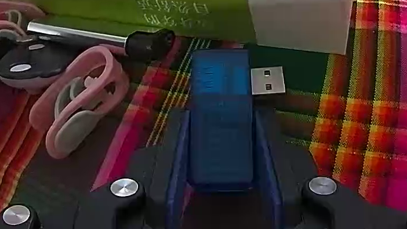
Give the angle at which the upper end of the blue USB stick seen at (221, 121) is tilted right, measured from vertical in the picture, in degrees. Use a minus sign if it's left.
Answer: 0
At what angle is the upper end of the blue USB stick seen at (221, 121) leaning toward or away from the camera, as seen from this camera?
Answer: 23° away.
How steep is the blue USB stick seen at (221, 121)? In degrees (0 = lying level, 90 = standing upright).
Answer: 2°.
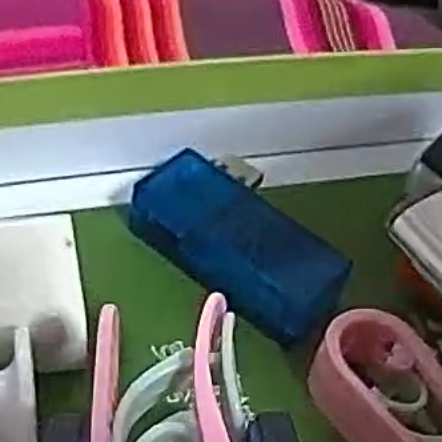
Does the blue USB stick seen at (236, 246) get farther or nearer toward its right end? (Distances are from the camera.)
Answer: Nearer.
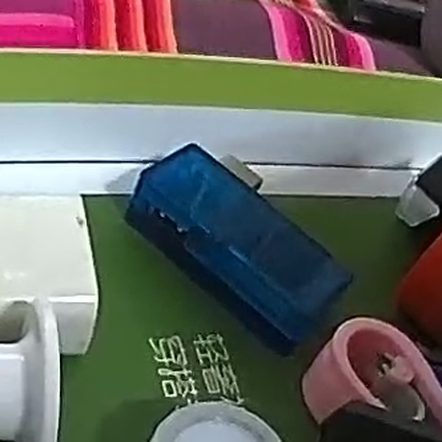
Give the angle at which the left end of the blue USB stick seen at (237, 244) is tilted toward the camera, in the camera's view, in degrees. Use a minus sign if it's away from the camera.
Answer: -14
